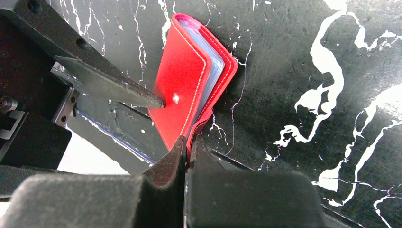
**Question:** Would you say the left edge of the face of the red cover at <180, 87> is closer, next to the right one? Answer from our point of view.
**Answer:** No

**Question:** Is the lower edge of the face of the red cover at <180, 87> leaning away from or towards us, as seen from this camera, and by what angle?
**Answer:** Away from us by 8 degrees

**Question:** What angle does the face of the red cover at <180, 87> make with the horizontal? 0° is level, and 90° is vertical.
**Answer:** 20 degrees

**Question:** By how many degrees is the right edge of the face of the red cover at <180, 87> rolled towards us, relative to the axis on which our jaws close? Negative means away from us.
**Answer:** 55

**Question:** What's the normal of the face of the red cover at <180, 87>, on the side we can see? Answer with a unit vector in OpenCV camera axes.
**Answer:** x=-0.81, y=0.13, z=-0.57

